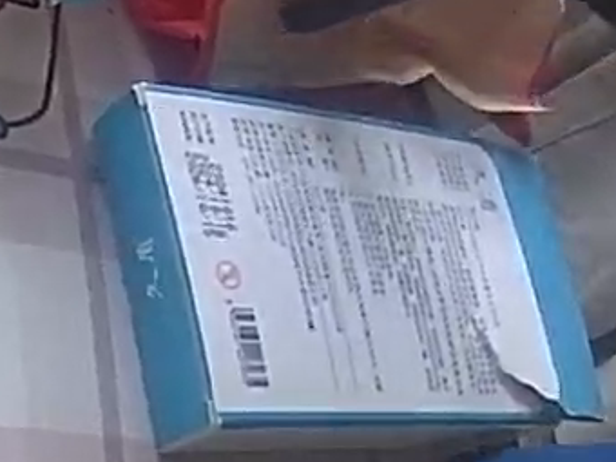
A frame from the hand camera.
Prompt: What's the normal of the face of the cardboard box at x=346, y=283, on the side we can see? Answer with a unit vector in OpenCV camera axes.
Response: (0.65, -0.37, -0.67)

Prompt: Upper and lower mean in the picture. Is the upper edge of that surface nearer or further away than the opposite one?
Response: further away

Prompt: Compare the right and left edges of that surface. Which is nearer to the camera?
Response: left

